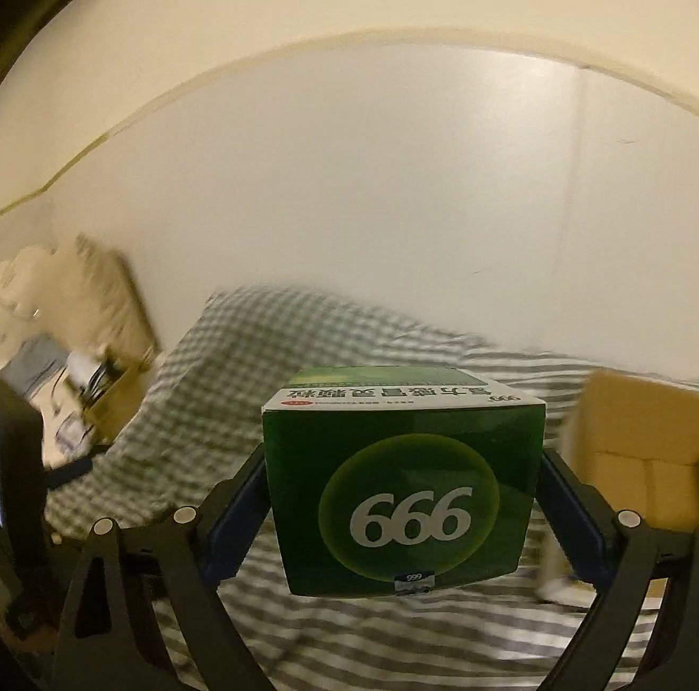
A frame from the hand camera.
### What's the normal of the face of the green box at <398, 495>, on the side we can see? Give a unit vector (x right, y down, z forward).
x=0.00, y=0.01, z=-1.00

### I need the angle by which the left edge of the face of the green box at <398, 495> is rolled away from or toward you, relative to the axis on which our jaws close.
10 degrees toward

